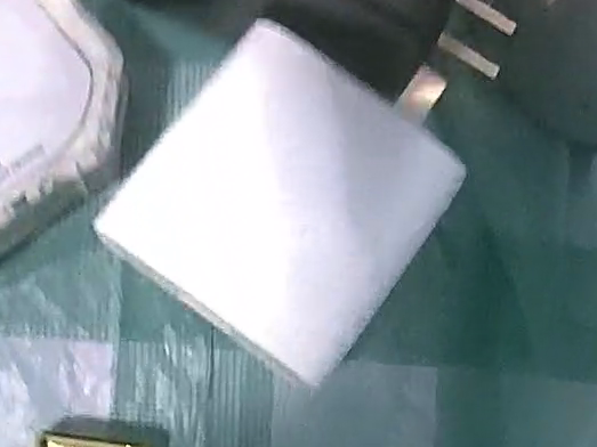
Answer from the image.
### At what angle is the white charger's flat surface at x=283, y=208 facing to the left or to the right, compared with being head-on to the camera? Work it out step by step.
Normal (right, down, forward): (0.17, -0.20, -0.97)
Result: Right by 9 deg.

